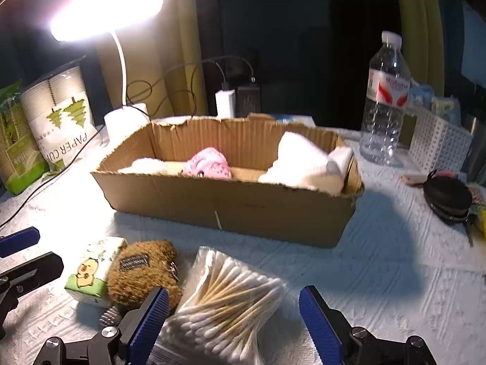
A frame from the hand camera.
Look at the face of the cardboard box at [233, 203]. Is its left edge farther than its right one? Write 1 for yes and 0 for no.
1

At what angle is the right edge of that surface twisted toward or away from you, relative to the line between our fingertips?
Toward by 15°.

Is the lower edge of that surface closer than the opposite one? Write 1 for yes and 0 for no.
0

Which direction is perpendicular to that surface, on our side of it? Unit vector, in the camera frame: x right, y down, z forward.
(-0.23, 0.69, -0.68)

